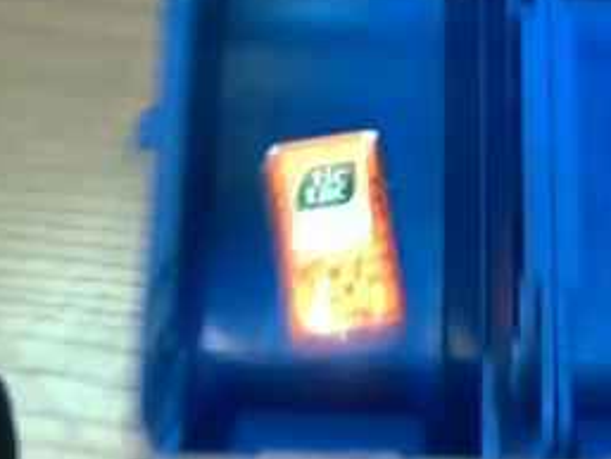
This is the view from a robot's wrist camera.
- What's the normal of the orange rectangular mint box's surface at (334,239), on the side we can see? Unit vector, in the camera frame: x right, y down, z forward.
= (0.04, -0.08, -1.00)
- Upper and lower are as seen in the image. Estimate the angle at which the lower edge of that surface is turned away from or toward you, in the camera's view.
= toward me by 4 deg
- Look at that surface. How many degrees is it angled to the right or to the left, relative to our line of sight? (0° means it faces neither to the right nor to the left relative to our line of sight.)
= to the right by 4 deg
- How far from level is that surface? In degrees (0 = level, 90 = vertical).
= 3 deg
